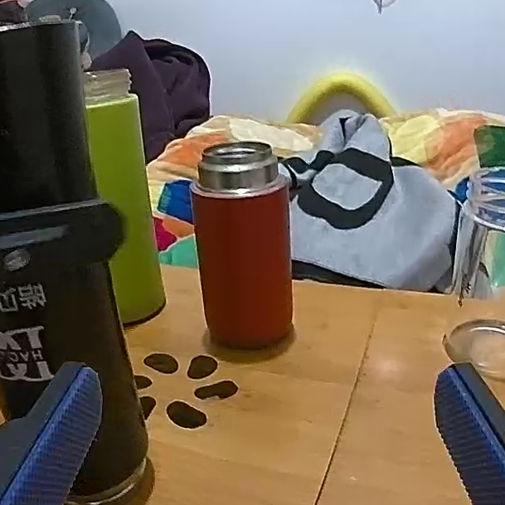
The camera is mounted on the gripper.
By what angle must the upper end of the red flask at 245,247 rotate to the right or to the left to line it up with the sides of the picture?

Turn it right by 5°.

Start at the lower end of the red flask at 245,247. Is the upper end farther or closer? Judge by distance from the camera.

Closer.

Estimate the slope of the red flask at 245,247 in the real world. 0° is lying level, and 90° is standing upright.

88°.

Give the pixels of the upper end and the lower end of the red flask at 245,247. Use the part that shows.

236,142 and 254,351

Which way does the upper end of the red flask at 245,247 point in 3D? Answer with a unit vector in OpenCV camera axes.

[-0.08, -0.92, -0.40]

